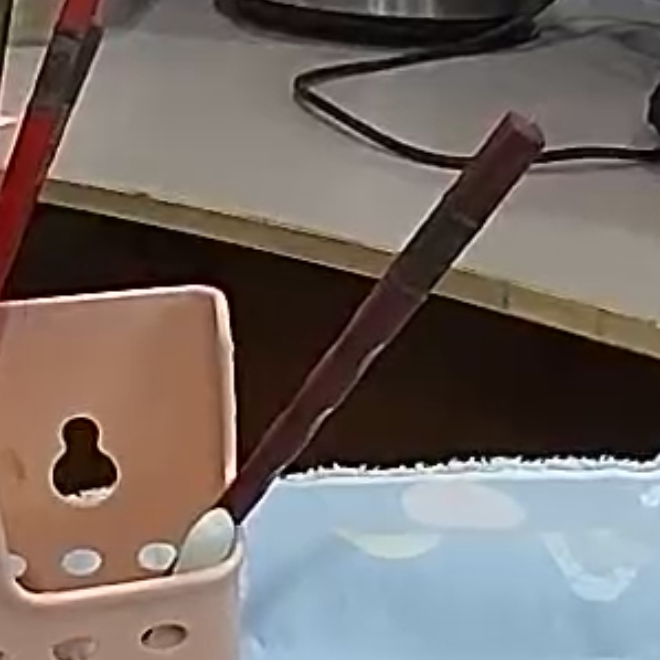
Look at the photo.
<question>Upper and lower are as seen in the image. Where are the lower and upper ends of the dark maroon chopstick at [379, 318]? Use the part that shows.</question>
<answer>[228, 515] and [530, 122]</answer>
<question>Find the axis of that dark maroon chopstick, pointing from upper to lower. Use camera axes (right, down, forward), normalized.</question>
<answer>(-0.51, 0.69, 0.51)</answer>
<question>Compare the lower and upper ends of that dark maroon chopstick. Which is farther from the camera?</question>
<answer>Lower.</answer>
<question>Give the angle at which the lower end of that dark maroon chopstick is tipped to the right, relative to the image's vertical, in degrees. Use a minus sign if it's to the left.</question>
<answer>-38</answer>
